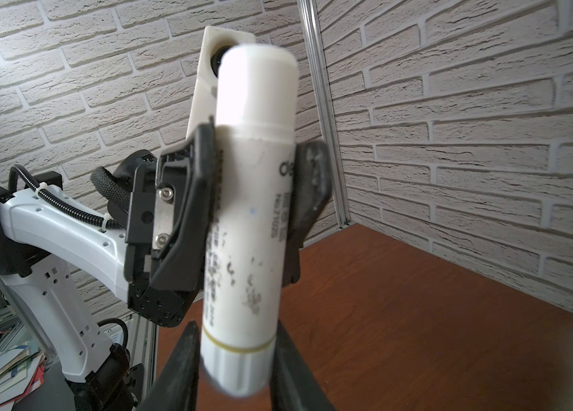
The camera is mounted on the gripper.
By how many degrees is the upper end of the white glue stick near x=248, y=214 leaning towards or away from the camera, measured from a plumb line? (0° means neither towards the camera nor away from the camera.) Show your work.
Ends: upper x=259, y=44; lower x=235, y=396
Axis, lower to upper (right, down, forward): x=0.09, y=-0.98, z=-0.15
Up: x=-0.23, y=-0.90, z=-0.36
Result: away by 8°
